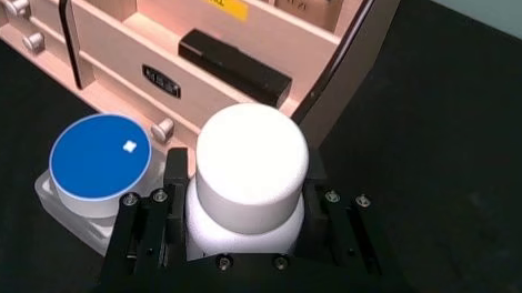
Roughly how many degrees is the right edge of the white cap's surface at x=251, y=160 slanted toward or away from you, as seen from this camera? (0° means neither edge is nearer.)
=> Away by 4°.
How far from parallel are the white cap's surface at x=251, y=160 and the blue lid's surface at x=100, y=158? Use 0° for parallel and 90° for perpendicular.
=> 1°.
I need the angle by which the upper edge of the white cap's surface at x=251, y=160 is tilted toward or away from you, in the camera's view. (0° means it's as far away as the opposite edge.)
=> Away by 34°.
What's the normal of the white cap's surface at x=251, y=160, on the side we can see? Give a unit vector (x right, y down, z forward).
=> [0.07, -0.59, -0.81]
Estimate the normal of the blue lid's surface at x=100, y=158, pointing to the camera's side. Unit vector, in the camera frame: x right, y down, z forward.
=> [0.08, -0.58, -0.81]
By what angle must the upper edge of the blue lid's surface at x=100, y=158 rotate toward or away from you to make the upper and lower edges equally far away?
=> Turn it toward me by 35°.
